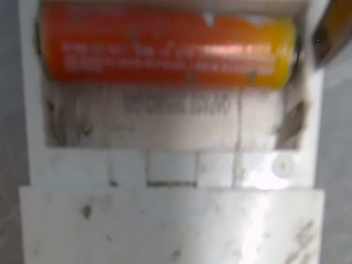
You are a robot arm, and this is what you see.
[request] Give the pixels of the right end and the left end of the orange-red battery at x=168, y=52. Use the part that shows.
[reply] x=297, y=53 and x=38, y=52
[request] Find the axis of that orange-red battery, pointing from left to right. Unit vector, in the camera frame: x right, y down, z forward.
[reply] [1.00, 0.00, 0.03]
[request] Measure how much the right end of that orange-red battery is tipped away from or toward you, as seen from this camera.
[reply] Away by 1°.
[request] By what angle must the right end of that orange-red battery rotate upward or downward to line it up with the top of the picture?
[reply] 0°.
